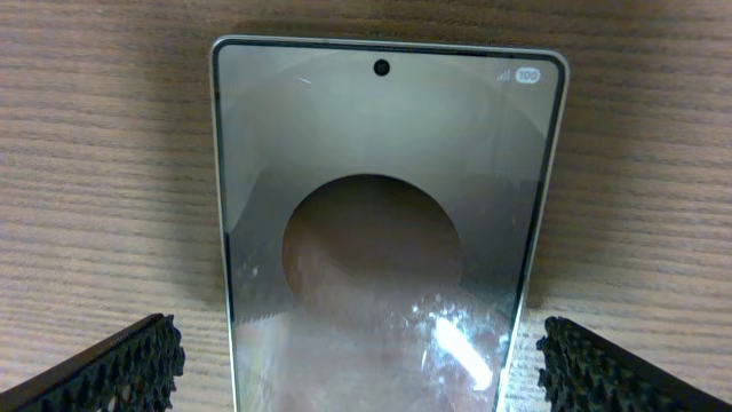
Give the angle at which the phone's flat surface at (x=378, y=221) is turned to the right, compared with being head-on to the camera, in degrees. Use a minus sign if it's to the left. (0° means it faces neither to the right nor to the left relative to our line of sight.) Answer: -3
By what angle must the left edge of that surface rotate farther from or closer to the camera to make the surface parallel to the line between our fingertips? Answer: Turn it closer to the camera by 4°
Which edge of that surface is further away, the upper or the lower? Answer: The lower edge
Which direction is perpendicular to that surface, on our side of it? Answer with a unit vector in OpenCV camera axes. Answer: [-0.08, 0.32, -0.94]
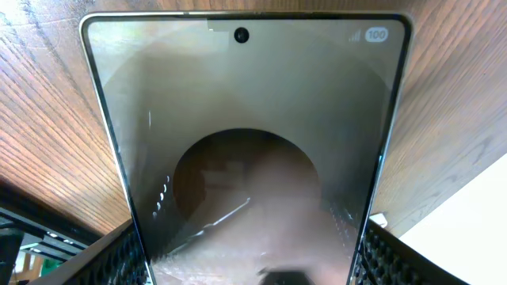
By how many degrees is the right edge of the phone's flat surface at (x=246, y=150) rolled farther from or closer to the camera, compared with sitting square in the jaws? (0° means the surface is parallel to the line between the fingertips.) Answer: Closer to the camera by 1°
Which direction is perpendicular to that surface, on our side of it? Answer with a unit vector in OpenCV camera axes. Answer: [-0.02, 0.42, -0.91]
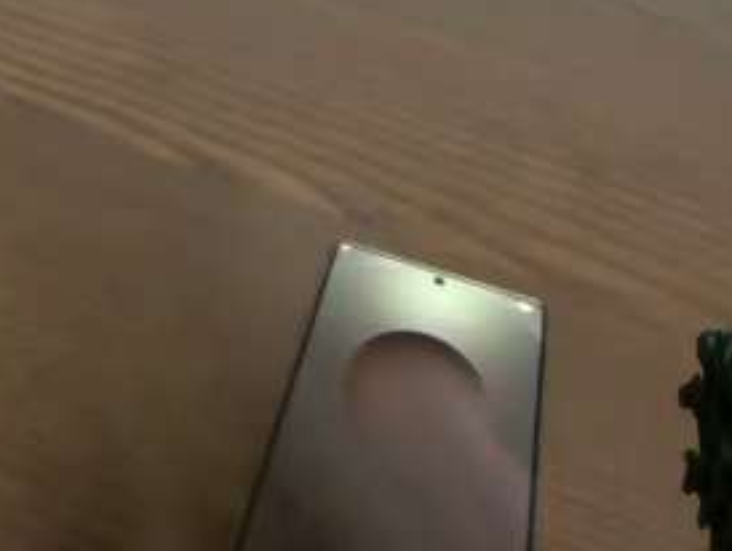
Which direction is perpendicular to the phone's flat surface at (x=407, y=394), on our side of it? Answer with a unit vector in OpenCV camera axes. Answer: [0.17, -0.56, -0.81]
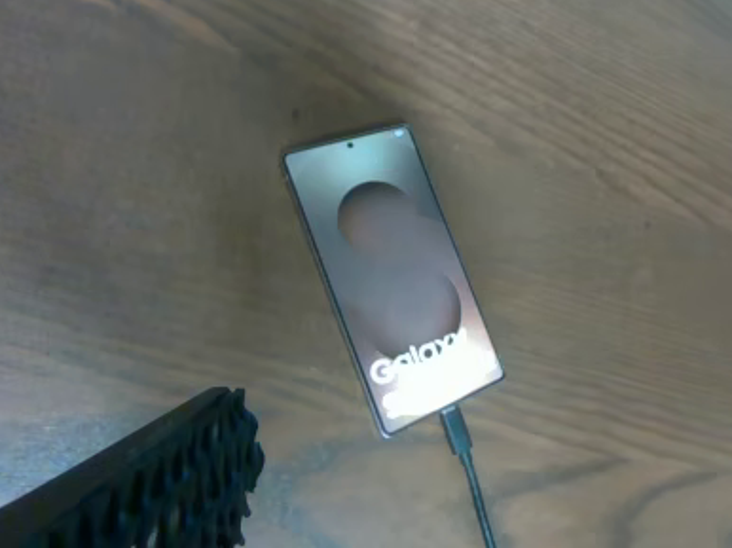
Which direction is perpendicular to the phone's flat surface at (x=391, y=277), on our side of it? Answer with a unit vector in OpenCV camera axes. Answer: [0.22, -0.16, -0.96]
